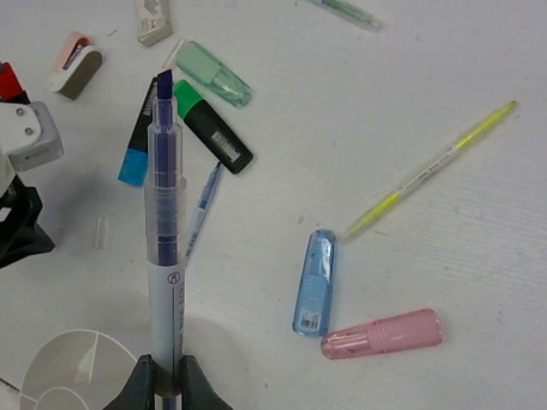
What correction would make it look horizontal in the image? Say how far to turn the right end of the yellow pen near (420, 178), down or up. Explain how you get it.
Ends: right (516, 101); left (341, 241)
Result: Turn it 39 deg down
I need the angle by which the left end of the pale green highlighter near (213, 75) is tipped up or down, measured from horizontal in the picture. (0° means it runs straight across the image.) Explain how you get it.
Ends: left (178, 48); right (248, 102)
Result: 38 deg up
